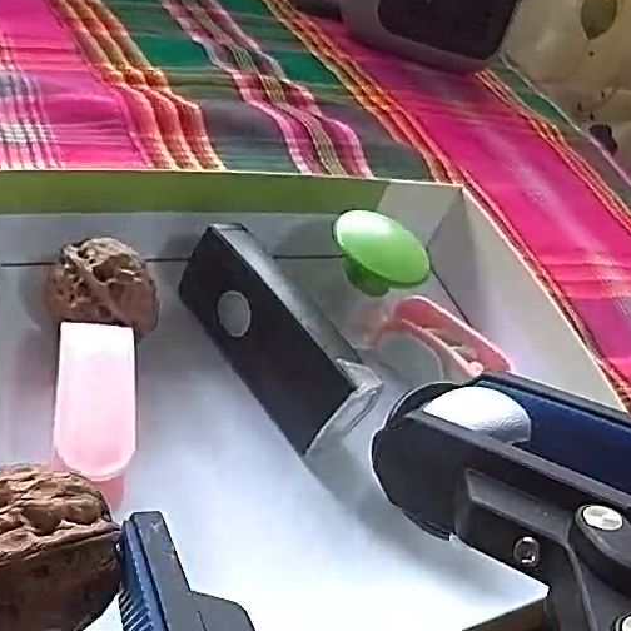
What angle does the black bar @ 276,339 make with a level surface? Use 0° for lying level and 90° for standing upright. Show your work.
Ends: lower 354,443; upper 195,237
Axis, upper to lower (right, down, forward): (0.60, 0.72, -0.36)
Up: (0.39, -0.68, -0.62)
Result: 2°.
